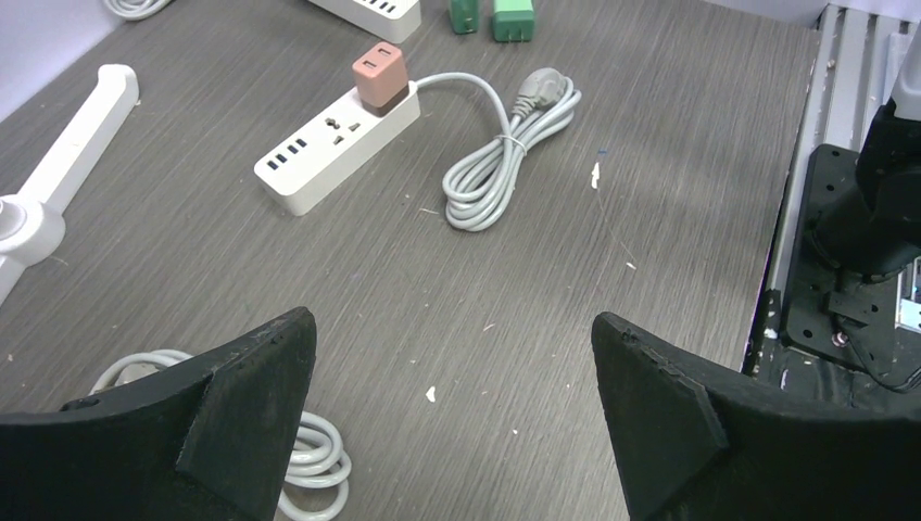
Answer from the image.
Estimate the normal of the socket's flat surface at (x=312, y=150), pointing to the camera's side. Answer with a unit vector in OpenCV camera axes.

x=-0.02, y=-0.45, z=-0.89

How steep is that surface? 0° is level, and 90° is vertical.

1°

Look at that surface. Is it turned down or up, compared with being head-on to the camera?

Up

